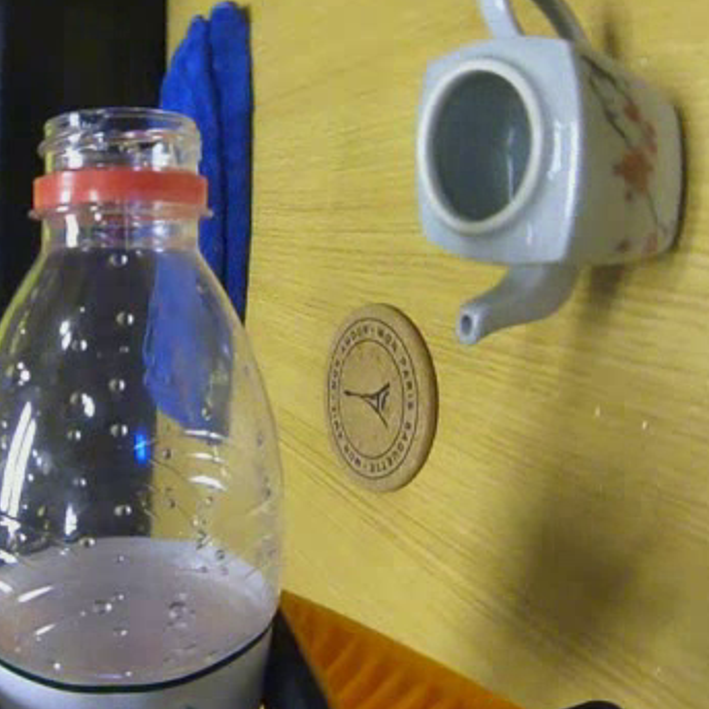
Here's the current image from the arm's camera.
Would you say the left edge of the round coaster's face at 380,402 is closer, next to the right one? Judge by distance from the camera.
Nope.
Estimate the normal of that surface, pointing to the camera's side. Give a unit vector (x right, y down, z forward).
[-0.87, 0.05, -0.50]
